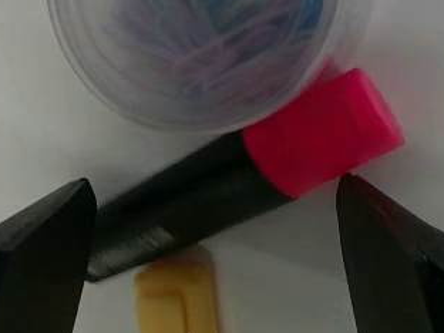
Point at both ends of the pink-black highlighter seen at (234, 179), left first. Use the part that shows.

(77, 257) and (386, 102)

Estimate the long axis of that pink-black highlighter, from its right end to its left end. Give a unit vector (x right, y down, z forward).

[-0.79, 0.41, 0.46]

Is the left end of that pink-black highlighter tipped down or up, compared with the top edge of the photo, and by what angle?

27 degrees down

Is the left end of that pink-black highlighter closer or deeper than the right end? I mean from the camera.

Deeper

